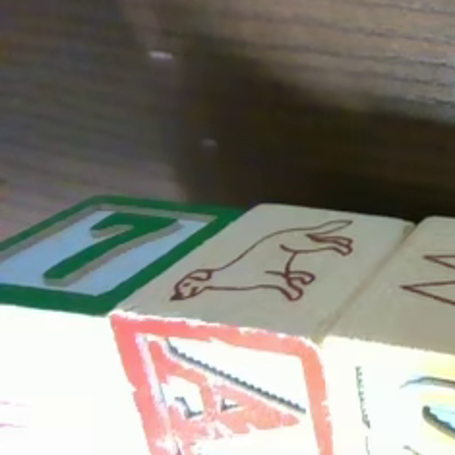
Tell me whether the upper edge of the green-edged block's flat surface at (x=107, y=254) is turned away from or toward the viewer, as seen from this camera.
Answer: away
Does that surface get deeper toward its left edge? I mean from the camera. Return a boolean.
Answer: true
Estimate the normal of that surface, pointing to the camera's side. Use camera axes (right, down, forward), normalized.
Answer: (-0.30, -0.83, -0.48)
